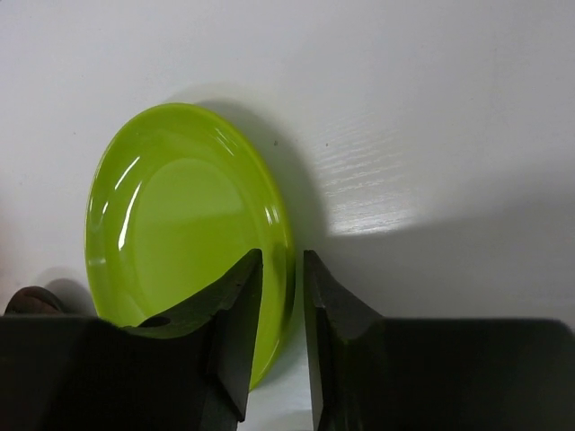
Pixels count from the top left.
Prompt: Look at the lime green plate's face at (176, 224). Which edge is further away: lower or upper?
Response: The lower edge.

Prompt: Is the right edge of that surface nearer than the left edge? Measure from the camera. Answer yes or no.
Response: Yes.

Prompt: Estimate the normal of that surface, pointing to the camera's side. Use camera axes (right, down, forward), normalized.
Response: [-0.55, 0.09, -0.83]

